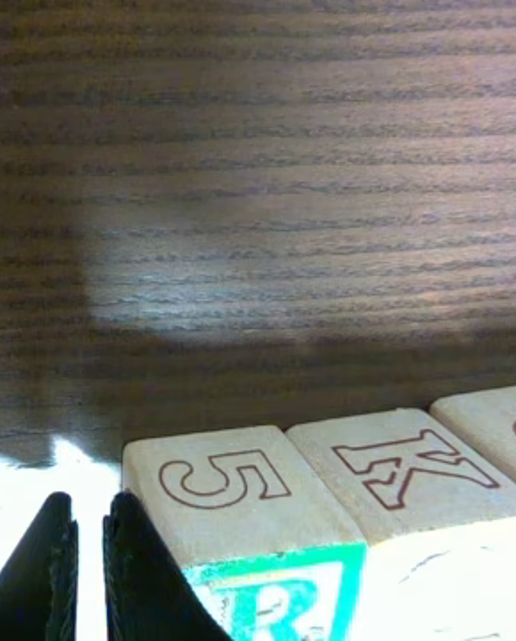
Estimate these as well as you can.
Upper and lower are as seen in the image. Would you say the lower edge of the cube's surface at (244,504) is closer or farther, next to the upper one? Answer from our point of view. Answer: closer
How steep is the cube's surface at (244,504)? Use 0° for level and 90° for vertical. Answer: 88 degrees
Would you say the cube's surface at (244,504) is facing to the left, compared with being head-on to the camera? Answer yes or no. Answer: no
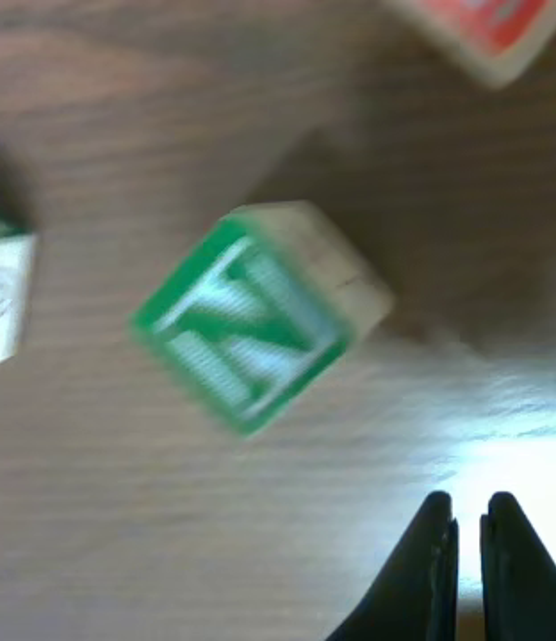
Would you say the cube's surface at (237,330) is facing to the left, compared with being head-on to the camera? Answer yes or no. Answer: yes
